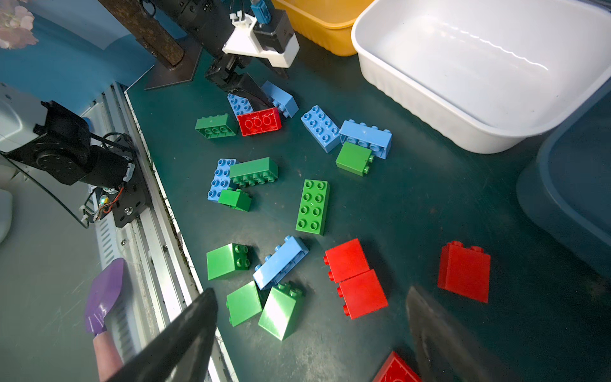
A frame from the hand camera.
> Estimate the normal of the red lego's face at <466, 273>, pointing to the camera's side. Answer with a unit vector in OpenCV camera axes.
[-0.33, -0.28, -0.90]
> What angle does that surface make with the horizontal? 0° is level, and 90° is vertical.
2°
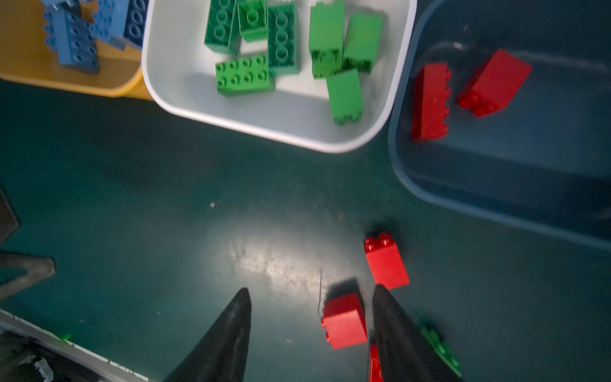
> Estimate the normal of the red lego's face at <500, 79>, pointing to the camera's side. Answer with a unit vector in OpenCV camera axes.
[-0.16, 0.13, -0.98]
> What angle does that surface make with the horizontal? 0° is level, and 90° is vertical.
2°
